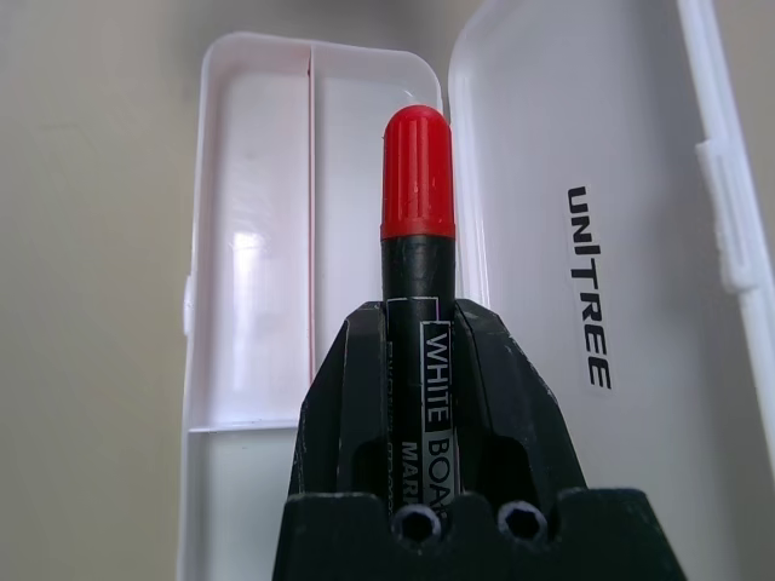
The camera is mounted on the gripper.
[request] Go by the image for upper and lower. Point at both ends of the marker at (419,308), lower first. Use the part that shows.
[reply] (423,517) and (415,105)
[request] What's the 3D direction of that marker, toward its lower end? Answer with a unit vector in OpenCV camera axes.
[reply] (0.01, 0.98, -0.17)
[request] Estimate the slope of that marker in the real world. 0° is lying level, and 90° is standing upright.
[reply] 3 degrees.
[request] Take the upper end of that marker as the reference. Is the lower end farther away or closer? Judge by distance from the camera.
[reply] Closer.
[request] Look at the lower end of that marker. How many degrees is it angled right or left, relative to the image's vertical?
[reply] Right by 1 degree.
